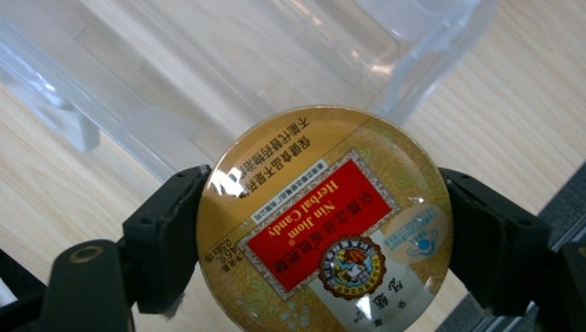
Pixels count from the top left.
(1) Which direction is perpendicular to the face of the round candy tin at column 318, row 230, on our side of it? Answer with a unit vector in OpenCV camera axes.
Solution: x=0.01, y=0.06, z=-1.00
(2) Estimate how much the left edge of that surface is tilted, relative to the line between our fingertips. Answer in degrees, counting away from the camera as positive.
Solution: 0
